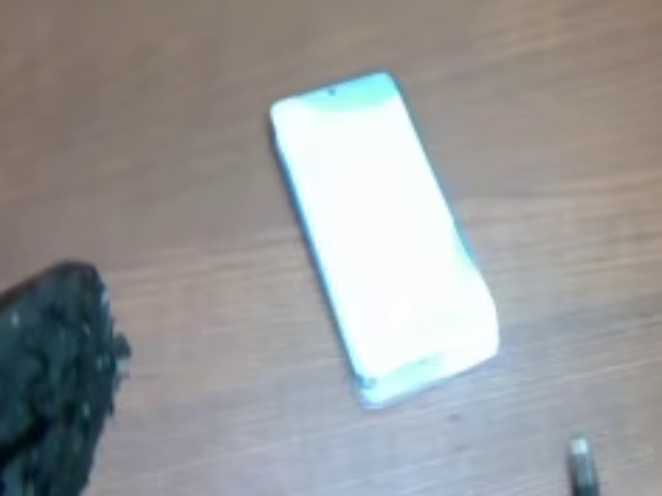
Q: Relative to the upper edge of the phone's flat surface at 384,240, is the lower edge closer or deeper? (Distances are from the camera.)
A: closer
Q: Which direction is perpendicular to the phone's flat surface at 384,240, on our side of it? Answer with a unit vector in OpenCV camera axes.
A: x=0.08, y=-0.30, z=-0.95
